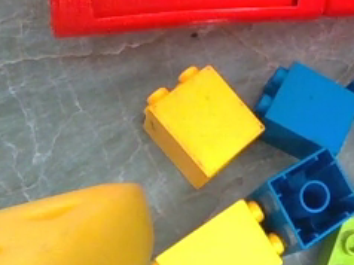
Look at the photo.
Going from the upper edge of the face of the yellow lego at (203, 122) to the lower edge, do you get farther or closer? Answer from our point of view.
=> closer
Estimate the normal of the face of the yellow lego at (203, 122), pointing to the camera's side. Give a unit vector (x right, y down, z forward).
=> (0.10, -0.24, -0.96)
